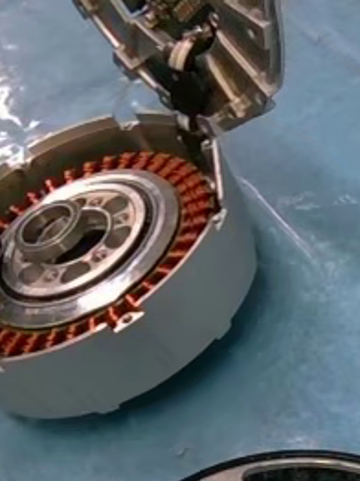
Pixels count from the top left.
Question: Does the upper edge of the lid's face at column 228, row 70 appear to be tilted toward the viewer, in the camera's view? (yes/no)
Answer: Yes

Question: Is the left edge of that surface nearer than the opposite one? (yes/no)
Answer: No

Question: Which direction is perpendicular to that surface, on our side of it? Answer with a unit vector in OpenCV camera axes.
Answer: x=-0.82, y=0.40, z=-0.41

